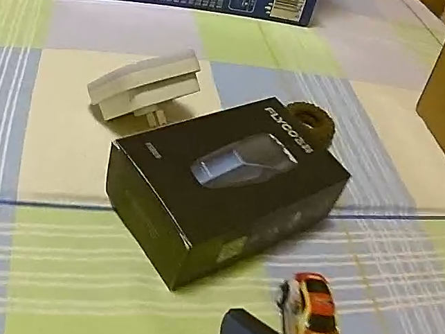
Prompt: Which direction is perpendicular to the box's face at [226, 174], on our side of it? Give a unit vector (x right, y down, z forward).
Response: x=0.28, y=-0.68, z=-0.68

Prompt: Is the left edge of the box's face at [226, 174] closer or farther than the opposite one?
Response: Closer.

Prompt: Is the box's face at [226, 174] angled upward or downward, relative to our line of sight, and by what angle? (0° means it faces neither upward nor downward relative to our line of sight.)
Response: Up by 44°.

